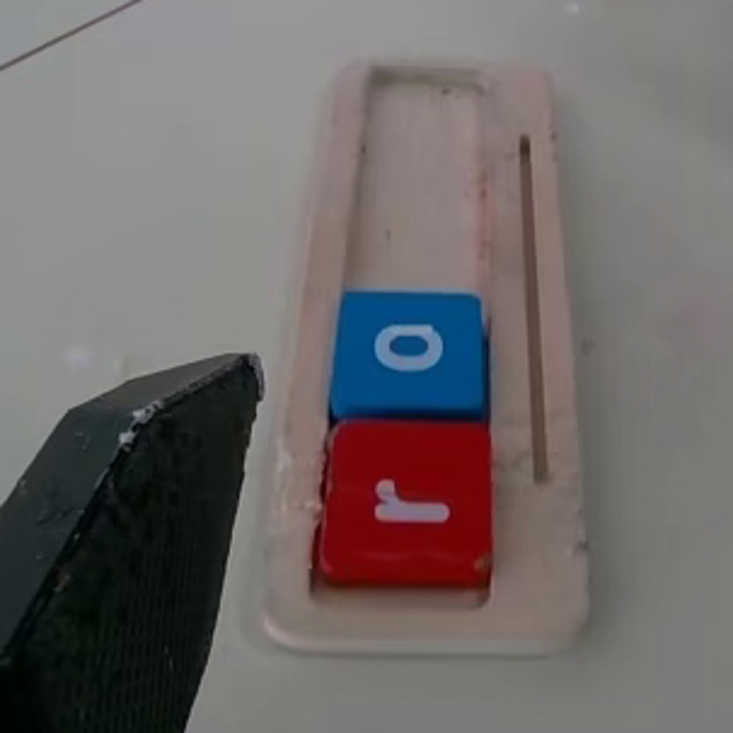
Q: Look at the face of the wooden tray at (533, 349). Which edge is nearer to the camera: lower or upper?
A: the lower edge
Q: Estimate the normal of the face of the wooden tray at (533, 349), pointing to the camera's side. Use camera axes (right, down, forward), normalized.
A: [0.00, -0.60, -0.80]
